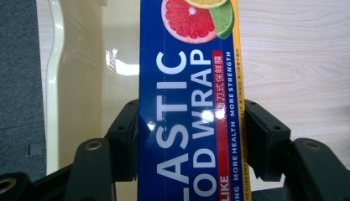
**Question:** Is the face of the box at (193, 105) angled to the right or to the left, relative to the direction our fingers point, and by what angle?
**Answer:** 3 deg right

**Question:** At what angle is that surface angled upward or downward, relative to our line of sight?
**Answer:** 7 deg up

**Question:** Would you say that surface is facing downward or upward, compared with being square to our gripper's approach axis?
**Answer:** Up

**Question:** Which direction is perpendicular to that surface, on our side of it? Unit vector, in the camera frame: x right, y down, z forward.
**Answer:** x=0.07, y=-0.15, z=-0.99

